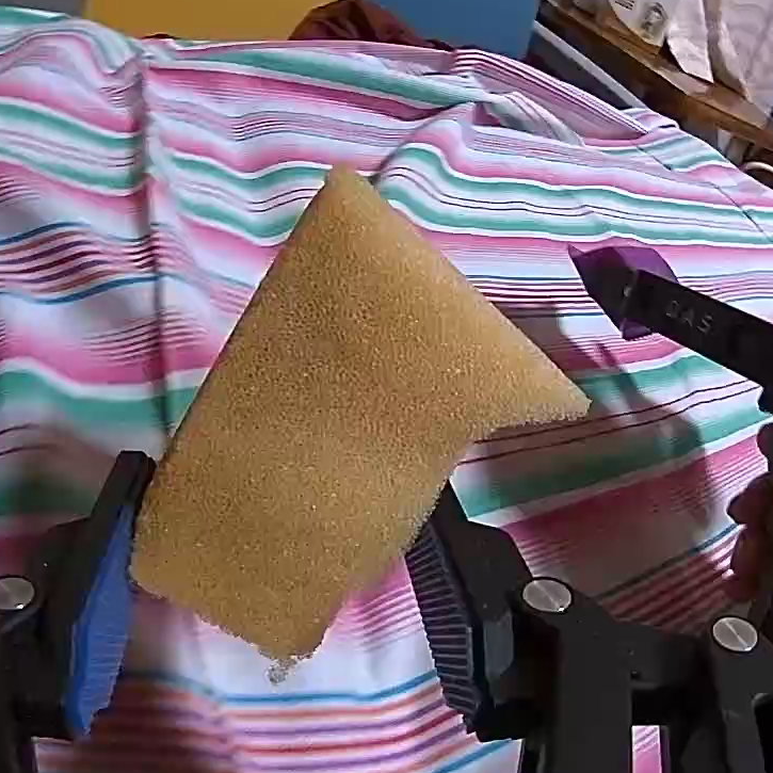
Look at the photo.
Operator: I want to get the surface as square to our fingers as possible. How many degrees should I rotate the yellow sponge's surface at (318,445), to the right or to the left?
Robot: 0 degrees
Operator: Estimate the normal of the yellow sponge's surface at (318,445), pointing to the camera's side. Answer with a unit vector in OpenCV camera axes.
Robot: [0.19, -0.08, -0.98]
